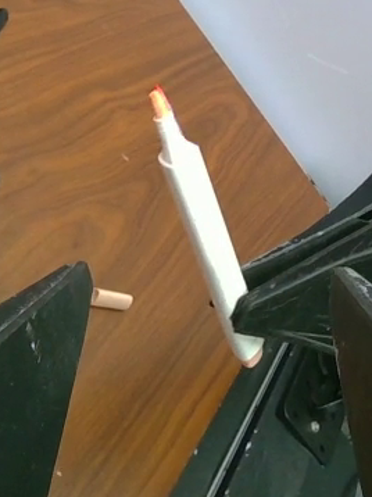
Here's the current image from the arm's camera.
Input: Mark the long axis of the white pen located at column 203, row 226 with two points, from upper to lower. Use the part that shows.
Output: column 160, row 88 and column 248, row 367
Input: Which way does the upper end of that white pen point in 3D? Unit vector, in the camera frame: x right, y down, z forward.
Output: x=-0.28, y=-0.79, z=-0.55
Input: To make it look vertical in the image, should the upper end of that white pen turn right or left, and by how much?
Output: Turn it 18 deg right.
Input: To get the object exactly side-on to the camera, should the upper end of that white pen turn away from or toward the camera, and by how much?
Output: Turn it 34 deg away from the camera.
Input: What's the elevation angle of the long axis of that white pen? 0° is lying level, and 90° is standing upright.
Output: 29 deg.
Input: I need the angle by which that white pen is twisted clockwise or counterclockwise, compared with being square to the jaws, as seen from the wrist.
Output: 15 deg counterclockwise.
